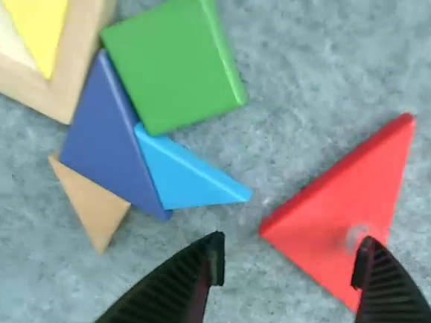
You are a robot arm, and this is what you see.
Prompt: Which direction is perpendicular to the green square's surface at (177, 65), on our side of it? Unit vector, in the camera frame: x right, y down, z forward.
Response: (-0.19, 0.42, -0.89)

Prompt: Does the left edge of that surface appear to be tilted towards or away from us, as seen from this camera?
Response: Away

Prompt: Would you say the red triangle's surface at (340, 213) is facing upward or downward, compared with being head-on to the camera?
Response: Down

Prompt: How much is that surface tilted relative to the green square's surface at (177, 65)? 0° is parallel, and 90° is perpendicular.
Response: 4 degrees

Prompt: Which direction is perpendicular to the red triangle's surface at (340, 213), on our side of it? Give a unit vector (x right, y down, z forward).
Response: (-0.14, 0.46, -0.88)

